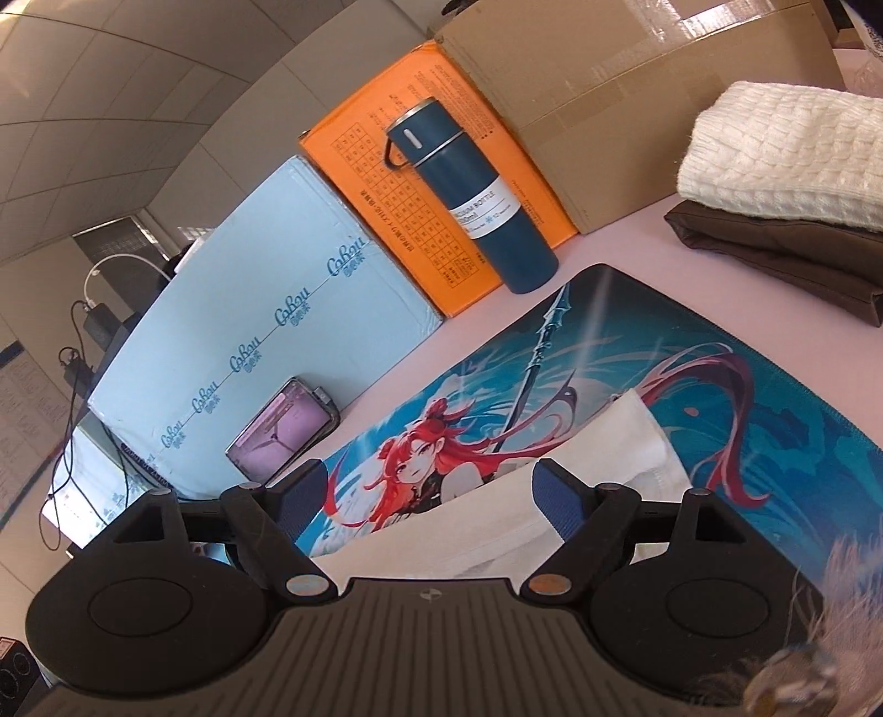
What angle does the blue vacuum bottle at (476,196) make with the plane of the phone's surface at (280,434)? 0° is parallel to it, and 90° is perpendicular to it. 15 degrees
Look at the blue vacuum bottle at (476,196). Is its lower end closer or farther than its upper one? farther
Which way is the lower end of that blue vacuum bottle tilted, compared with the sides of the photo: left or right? right
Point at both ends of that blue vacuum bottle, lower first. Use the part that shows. (539,286) and (407,111)
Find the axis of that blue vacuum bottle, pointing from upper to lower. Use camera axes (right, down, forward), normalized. [0.60, 0.69, 0.40]
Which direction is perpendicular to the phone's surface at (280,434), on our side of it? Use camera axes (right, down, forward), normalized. [0.02, 0.17, -0.99]
